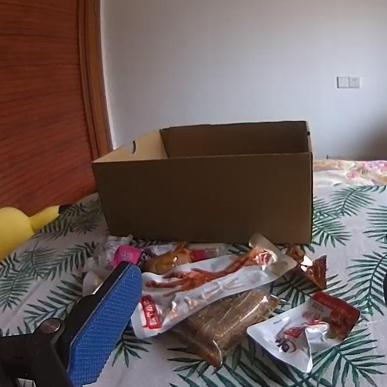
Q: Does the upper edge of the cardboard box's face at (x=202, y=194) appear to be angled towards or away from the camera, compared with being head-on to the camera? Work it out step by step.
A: Normal (right, down, forward): x=-0.32, y=0.43, z=-0.84
Result: Towards the camera
